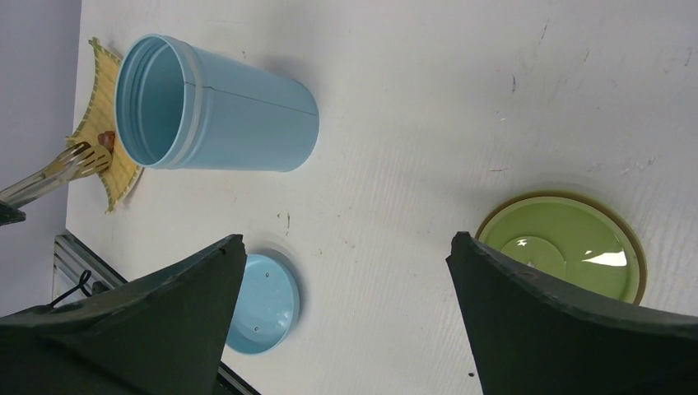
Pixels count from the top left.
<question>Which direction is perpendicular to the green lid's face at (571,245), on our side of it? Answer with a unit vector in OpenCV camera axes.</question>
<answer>(-0.54, 0.10, -0.83)</answer>
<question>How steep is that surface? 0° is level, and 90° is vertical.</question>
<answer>3 deg</answer>
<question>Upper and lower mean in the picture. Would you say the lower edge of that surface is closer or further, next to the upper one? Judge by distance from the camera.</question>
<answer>further</answer>
